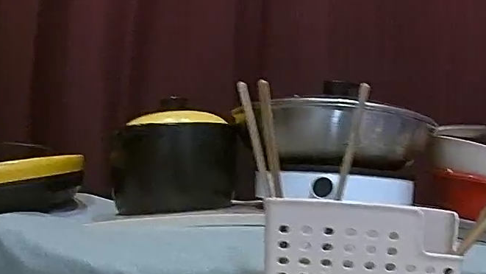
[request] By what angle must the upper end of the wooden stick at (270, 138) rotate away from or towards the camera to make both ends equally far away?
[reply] Turn it away from the camera by 8 deg
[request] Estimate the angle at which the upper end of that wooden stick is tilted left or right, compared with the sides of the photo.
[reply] Left by 7 deg
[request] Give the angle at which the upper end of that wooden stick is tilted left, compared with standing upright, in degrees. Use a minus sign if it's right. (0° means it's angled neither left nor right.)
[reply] 9
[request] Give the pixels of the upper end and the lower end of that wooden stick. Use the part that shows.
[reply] (262, 79) and (277, 197)
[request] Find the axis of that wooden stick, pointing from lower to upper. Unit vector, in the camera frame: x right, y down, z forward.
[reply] (-0.15, -0.98, -0.12)
